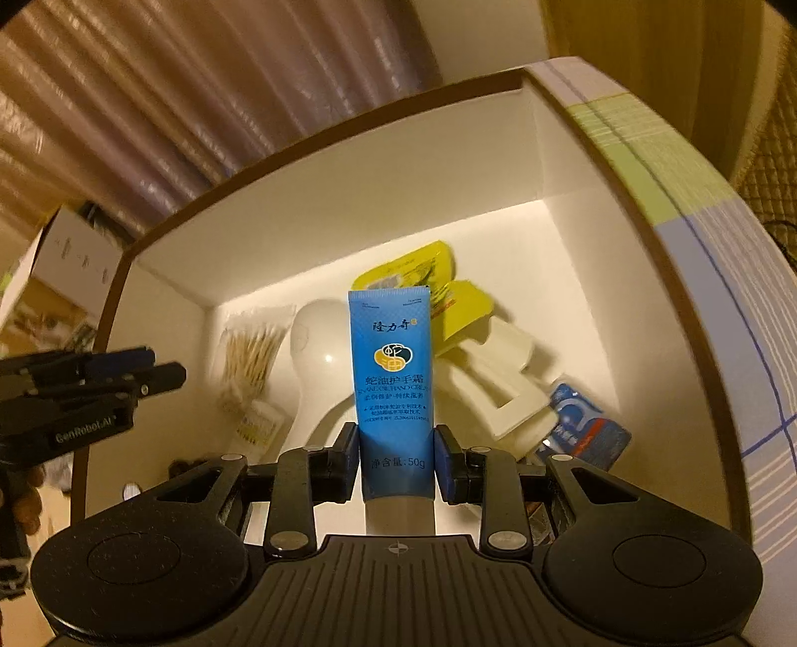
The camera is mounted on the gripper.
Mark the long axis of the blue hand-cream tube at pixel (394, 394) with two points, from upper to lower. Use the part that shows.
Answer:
(388, 288) and (400, 501)
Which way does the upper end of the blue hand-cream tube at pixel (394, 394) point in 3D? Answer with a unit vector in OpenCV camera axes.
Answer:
(-0.06, -0.98, 0.20)
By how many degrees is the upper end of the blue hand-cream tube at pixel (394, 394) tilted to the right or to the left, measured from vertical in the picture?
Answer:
3° left
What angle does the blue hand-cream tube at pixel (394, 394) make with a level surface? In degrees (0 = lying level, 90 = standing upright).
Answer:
15°
